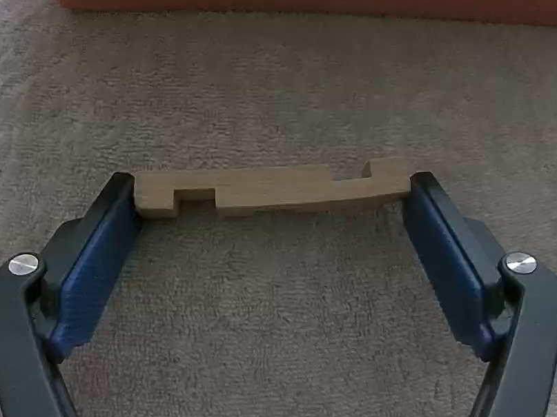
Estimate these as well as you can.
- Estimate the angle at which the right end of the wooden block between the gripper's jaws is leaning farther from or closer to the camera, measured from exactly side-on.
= 0°
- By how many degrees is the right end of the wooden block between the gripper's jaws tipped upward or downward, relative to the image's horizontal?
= Down by 1°
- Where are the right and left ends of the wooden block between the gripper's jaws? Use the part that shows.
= (x=409, y=187) and (x=134, y=184)
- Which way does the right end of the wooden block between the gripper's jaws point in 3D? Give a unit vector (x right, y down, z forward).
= (1.00, 0.01, 0.02)
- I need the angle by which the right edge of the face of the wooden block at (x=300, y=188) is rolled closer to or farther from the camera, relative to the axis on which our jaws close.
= Farther by 1°
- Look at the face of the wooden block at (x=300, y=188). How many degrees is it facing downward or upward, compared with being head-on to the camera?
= Up by 21°
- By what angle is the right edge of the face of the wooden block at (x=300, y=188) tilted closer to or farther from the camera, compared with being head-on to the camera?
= Farther by 5°
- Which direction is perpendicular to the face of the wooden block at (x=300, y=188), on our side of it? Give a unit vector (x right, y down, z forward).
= (0.04, -0.32, -0.95)
